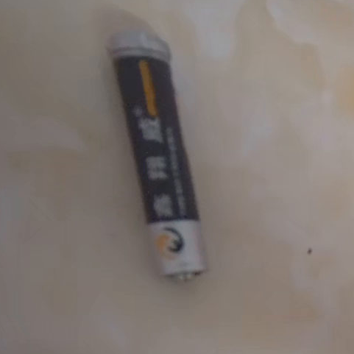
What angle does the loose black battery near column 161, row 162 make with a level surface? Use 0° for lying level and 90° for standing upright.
0°

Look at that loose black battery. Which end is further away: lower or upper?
The upper end

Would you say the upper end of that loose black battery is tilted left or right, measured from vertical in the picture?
Left

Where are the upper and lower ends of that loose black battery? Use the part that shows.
column 134, row 27 and column 184, row 278

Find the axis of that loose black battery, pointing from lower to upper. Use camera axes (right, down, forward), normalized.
x=-0.12, y=-0.98, z=0.18

